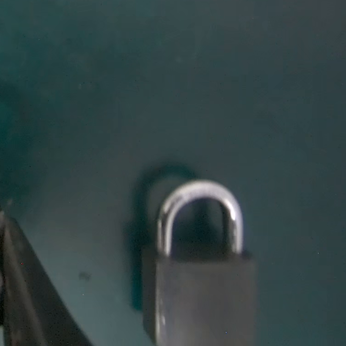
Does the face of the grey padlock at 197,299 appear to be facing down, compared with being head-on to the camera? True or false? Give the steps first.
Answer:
Normal (right, down, forward): x=0.47, y=0.31, z=-0.83
Result: True
